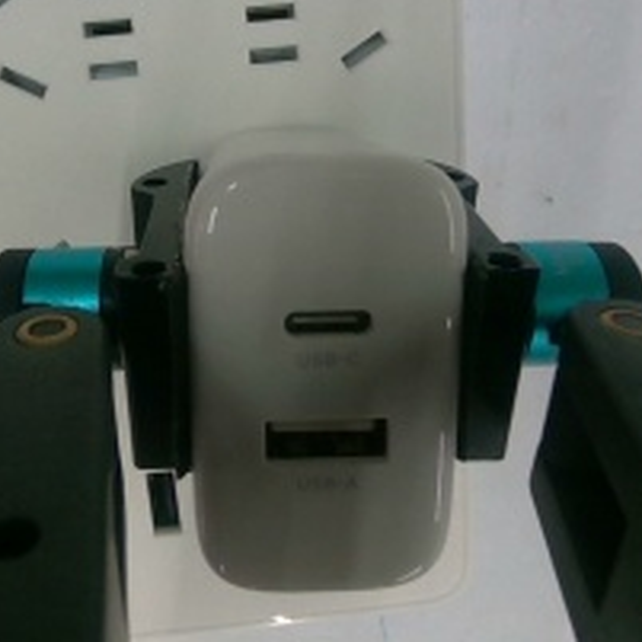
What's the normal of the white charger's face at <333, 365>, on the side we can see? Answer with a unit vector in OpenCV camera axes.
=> [0.10, 0.27, -0.96]
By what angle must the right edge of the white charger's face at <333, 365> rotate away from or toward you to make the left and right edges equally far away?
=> turn it toward me by 7°
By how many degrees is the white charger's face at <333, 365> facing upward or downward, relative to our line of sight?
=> downward by 19°
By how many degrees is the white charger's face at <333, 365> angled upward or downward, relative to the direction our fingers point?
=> upward by 7°
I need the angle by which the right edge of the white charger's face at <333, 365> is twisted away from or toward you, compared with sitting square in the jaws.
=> toward me by 1°
